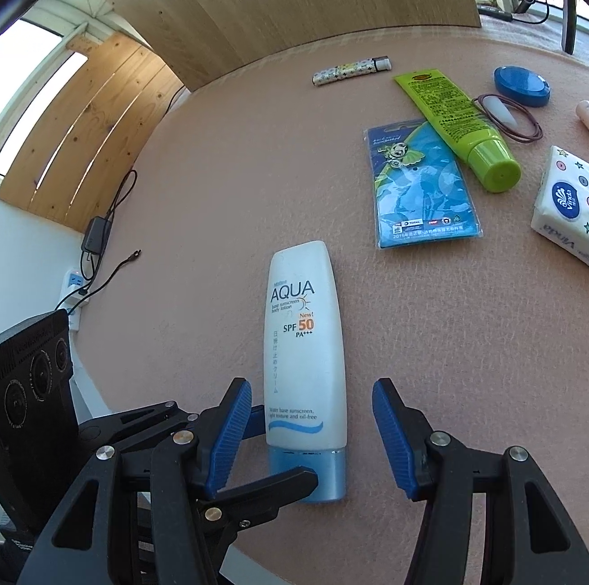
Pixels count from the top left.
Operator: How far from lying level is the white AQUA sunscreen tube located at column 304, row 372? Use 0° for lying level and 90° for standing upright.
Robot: 1 degree
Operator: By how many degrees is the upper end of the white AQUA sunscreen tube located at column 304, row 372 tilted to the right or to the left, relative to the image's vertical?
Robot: 2 degrees left
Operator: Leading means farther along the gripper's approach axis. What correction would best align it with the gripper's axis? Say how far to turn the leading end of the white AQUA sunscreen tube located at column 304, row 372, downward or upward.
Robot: turn it 60 degrees down
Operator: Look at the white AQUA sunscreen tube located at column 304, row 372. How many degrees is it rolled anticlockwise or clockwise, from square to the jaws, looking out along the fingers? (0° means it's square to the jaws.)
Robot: 3 degrees anticlockwise
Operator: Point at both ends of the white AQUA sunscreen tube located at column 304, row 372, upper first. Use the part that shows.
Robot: column 300, row 241 and column 310, row 502
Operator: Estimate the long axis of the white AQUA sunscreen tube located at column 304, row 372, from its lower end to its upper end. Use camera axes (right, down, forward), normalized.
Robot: [-0.02, -0.94, 0.34]
